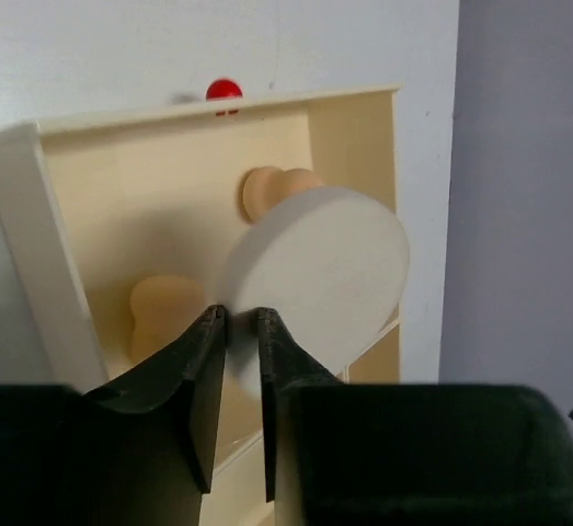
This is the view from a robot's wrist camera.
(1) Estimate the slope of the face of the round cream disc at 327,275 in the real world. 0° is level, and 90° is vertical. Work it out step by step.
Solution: Normal (right, down, forward): x=0.57, y=0.31, z=-0.76
Up: x=0.76, y=0.14, z=-0.64
Result: 16 deg
